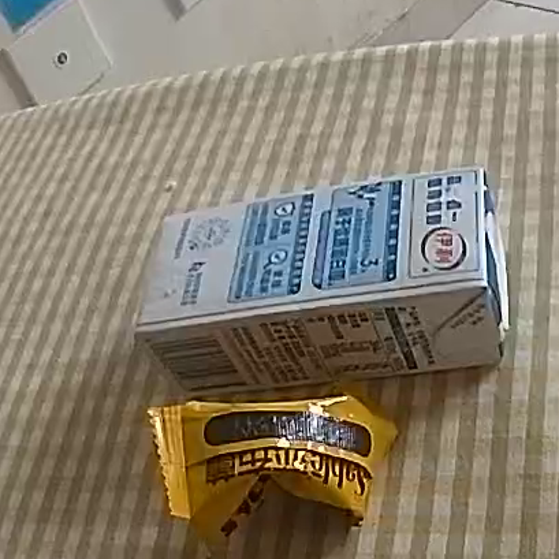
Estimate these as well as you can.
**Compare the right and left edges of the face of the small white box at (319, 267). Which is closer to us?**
right

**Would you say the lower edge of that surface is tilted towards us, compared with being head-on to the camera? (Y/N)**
Y

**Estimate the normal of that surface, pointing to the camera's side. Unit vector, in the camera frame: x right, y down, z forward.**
[-0.33, -0.63, -0.70]

